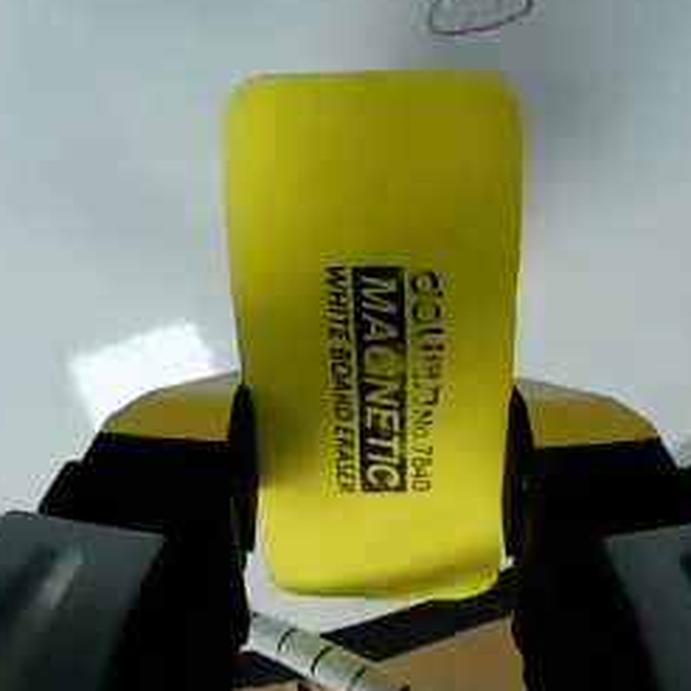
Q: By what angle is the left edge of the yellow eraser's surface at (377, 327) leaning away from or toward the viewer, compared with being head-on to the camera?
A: 0°
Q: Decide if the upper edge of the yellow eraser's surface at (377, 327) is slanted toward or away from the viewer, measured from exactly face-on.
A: Toward
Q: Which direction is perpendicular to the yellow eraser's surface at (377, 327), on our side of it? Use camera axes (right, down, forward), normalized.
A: (-0.05, 0.33, -0.94)
